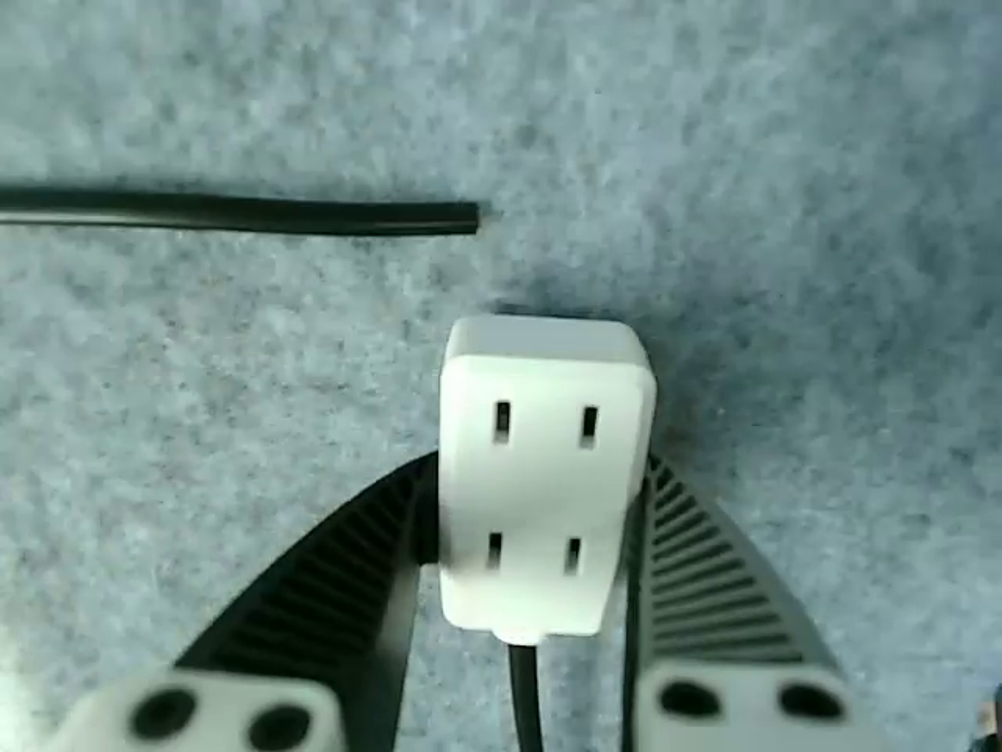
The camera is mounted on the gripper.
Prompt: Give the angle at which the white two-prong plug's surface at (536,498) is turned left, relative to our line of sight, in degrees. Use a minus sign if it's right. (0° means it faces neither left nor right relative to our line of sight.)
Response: 0

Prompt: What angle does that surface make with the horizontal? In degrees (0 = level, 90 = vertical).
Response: 3°

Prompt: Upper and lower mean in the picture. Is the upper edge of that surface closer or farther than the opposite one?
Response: closer

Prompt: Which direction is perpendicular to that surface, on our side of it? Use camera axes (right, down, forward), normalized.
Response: x=-0.04, y=0.48, z=-0.88

